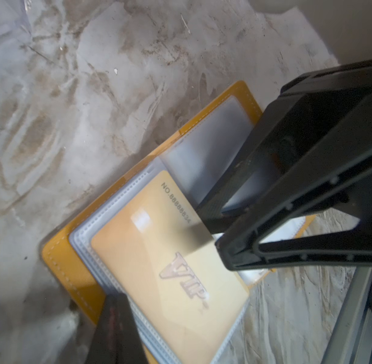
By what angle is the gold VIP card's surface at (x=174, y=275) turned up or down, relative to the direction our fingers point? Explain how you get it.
Normal (right, down, forward): [0.63, -0.19, -0.75]
Fingers: [-0.31, -0.41, 0.86]
Result: Up by 36°.
